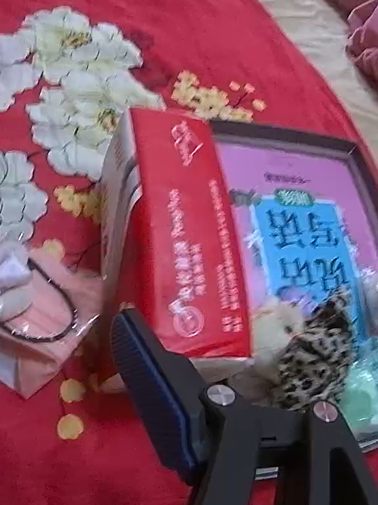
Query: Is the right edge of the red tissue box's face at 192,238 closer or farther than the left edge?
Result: Farther.
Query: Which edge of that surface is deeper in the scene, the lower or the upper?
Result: The upper edge.
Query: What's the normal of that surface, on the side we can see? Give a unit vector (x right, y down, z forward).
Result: x=0.39, y=-0.45, z=-0.80
